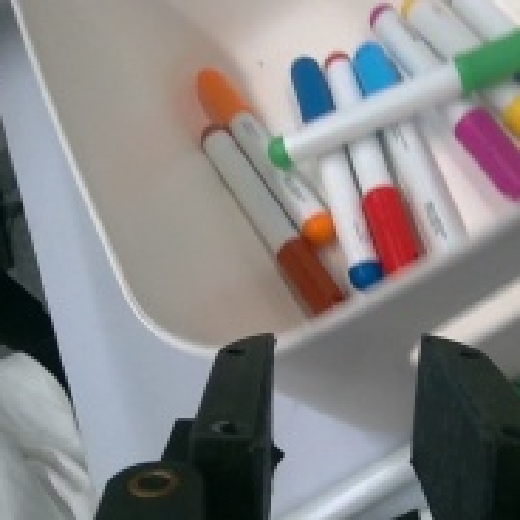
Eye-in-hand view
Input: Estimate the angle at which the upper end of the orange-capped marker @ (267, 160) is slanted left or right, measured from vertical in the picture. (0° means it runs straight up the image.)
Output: 37 degrees left
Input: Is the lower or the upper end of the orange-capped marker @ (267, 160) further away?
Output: Upper
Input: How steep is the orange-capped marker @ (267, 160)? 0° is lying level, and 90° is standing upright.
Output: 1 degree
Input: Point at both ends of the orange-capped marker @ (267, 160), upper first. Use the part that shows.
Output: (200, 71) and (329, 243)
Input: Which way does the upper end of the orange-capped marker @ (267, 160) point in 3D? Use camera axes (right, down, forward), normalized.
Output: [-0.46, -0.70, 0.55]
